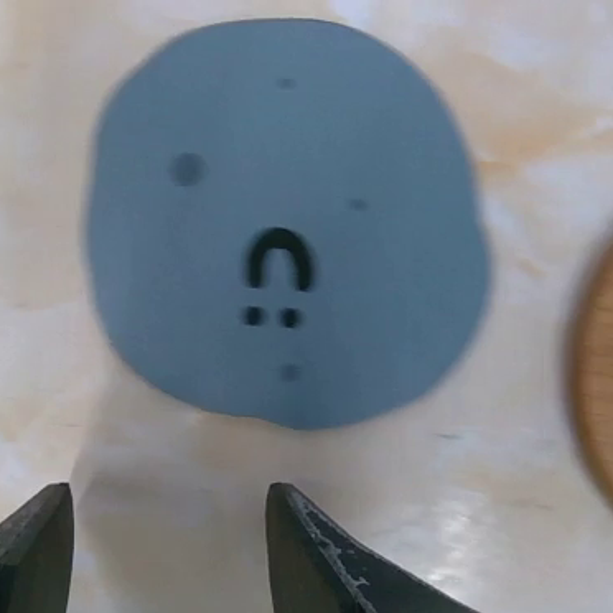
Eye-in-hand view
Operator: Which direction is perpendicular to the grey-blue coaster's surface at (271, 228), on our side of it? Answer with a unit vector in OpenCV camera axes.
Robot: (0.04, -0.08, -1.00)
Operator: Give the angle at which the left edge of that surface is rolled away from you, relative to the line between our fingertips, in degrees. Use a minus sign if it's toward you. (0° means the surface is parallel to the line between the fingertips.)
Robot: 7
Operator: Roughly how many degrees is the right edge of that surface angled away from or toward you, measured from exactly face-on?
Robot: 0 degrees
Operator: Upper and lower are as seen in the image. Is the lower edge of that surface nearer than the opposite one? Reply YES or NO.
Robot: YES
